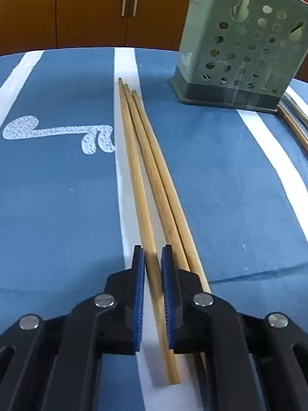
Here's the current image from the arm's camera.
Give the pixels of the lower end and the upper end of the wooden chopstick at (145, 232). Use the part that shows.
(174, 384) and (121, 78)
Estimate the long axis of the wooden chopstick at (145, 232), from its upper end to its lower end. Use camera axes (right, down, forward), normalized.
(0.17, 0.82, -0.55)
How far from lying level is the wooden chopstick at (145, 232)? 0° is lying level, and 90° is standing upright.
1°.
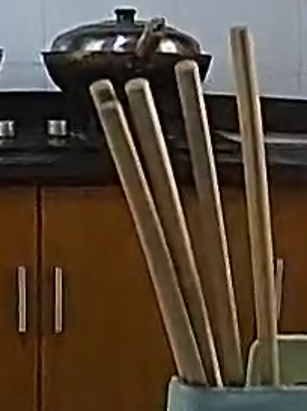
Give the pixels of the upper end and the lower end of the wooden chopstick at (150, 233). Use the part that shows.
(100, 80) and (195, 388)
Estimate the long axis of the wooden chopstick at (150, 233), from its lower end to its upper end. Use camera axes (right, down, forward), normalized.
(-0.25, -0.84, -0.47)
